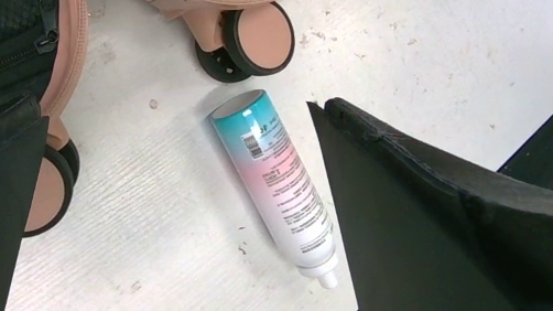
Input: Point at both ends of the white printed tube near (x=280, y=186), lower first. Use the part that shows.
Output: (x=329, y=289) and (x=237, y=96)
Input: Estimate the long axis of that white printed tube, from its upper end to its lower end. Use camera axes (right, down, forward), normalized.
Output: (0.39, 0.85, 0.36)
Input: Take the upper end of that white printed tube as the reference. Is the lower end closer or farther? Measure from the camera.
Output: farther
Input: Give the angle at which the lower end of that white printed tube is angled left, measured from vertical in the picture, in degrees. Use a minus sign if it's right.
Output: -25
